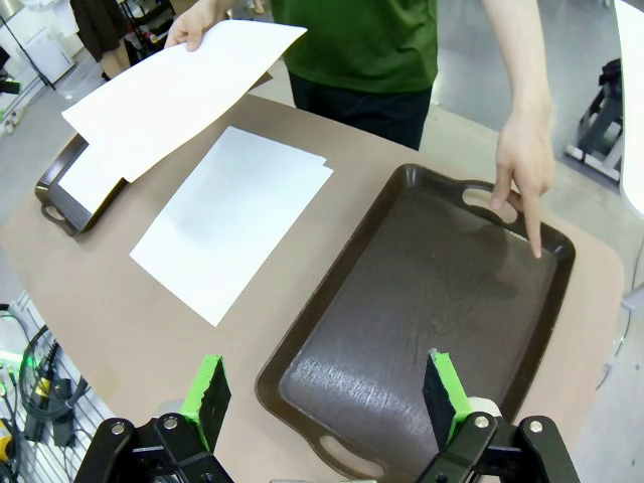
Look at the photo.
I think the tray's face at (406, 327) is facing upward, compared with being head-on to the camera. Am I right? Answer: Yes.
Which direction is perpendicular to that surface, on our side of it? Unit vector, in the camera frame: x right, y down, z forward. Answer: [-0.15, -0.46, -0.87]
